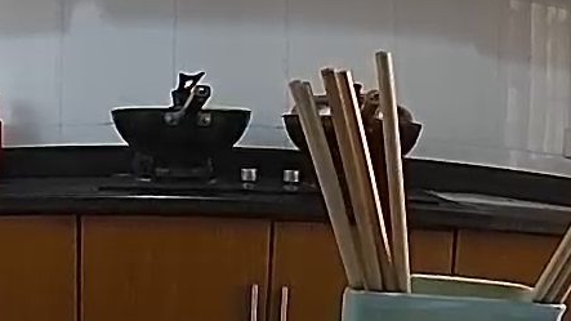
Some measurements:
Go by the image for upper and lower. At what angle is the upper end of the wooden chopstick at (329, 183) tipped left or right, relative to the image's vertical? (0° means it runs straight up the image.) 17 degrees left
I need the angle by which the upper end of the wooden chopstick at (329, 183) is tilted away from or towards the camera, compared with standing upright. 20 degrees towards
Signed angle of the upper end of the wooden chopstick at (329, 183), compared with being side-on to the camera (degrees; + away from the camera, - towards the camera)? -21
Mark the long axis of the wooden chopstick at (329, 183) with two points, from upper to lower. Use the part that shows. (296, 79) and (360, 289)
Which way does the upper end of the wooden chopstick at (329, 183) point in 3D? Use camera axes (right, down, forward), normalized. (-0.29, -0.90, -0.31)
